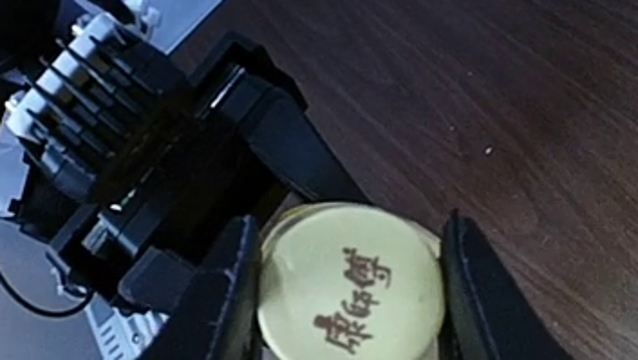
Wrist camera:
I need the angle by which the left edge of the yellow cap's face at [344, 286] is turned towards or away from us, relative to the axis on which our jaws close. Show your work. Normal (right, down, forward): (-0.01, -0.38, -0.92)
Line between the fingertips: (1.00, -0.01, -0.05)
Result: towards by 2 deg
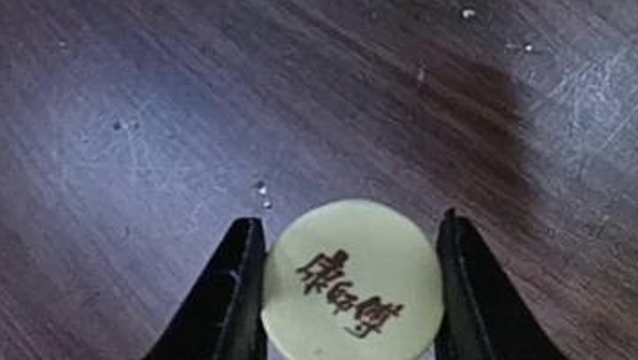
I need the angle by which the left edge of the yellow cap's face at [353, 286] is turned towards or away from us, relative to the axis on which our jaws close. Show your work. Normal (right, down, forward): (-0.11, -0.31, -0.95)
Line between the fingertips: (1.00, -0.01, -0.05)
Result: away by 3 deg
